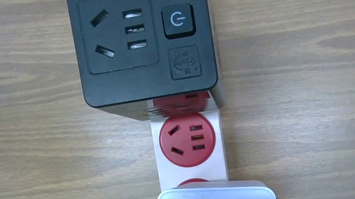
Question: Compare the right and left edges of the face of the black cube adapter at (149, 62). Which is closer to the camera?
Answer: the right edge

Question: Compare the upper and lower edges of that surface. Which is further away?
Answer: the upper edge

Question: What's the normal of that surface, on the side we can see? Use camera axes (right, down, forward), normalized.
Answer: (-0.18, -0.15, -0.97)

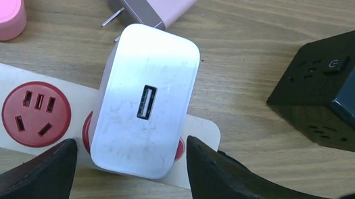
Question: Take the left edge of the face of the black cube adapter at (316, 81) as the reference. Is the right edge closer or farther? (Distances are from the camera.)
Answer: closer

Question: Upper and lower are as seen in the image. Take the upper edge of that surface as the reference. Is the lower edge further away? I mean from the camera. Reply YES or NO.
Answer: NO

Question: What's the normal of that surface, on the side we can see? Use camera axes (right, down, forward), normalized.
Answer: (-0.79, -0.56, -0.27)

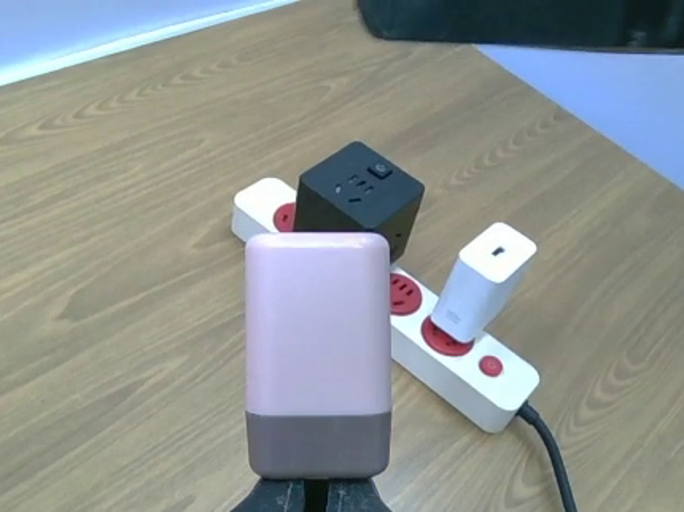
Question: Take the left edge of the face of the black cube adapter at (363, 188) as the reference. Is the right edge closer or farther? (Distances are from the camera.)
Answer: farther

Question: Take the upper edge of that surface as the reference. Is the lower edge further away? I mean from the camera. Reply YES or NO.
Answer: NO

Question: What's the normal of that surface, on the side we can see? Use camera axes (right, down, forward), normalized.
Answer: (0.15, -0.68, -0.72)

